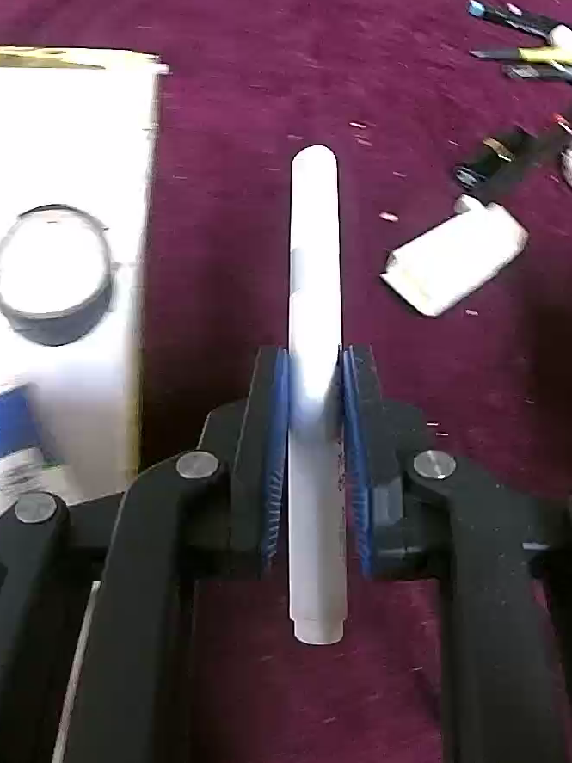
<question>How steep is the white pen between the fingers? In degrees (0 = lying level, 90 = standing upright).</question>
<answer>11°</answer>
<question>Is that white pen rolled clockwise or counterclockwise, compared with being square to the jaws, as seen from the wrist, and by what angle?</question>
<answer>clockwise by 1°</answer>
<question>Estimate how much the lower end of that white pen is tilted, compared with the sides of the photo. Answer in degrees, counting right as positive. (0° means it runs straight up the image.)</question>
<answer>0</answer>
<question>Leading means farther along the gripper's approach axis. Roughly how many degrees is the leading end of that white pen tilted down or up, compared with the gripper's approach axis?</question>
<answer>up by 48°</answer>
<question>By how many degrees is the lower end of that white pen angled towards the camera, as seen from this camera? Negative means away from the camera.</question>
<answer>10</answer>
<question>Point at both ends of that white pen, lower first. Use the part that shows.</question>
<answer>(x=313, y=645) and (x=317, y=144)</answer>
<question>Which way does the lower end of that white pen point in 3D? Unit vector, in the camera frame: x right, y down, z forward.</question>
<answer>(-0.03, 0.99, -0.17)</answer>
